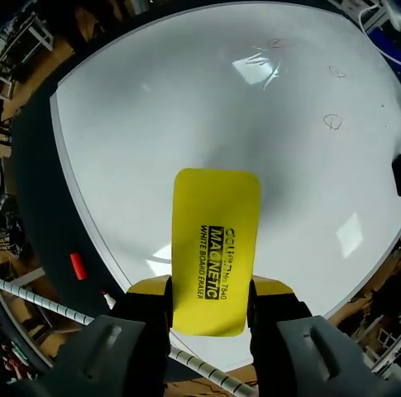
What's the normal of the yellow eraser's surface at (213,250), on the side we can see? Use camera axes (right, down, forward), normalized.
[-0.05, -0.12, -0.99]
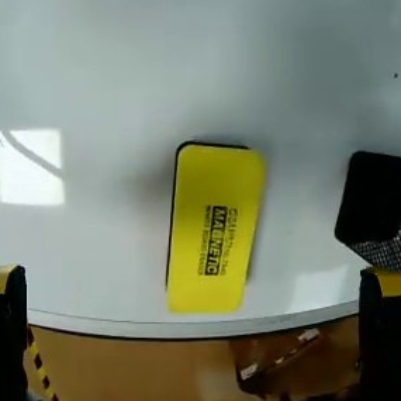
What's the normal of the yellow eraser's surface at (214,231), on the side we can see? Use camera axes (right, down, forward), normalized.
[0.09, 0.30, -0.95]
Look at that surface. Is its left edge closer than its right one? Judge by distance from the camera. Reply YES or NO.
YES
